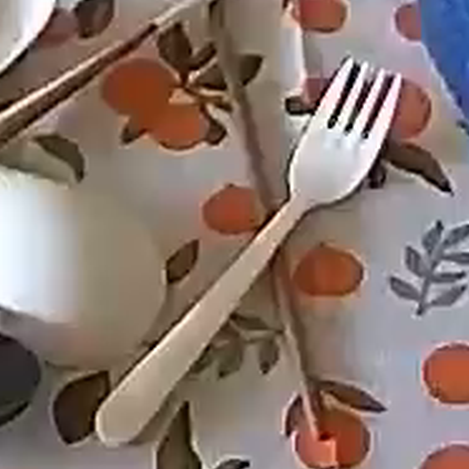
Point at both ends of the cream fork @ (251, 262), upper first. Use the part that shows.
(396, 75) and (97, 440)

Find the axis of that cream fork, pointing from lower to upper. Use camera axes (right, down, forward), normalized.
[0.51, -0.64, 0.58]

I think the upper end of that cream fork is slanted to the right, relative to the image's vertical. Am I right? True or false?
true

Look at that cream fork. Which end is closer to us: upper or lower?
the lower end

